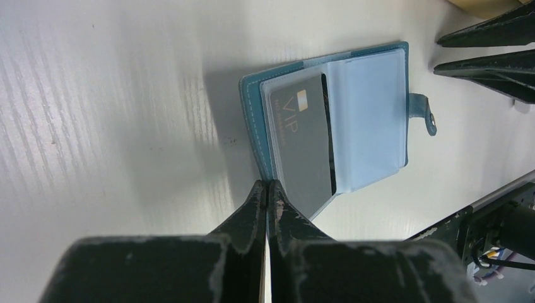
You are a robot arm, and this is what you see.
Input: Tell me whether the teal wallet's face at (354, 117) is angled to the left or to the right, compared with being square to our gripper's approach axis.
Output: right
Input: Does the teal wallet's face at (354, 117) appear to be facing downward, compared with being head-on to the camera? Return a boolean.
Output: true
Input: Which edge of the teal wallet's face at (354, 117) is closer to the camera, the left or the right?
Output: left
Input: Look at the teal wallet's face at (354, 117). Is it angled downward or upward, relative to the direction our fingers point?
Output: up
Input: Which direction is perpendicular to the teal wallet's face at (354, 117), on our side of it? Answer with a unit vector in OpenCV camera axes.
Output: [0.47, 0.21, -0.86]
